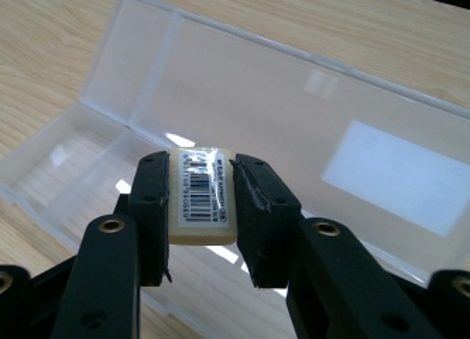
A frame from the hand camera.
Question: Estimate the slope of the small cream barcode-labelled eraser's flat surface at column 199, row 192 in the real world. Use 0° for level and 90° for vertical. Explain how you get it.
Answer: Normal (right, down, forward): x=0.20, y=-0.55, z=-0.81
Up: x=0.17, y=-0.58, z=-0.79
Result: 2°

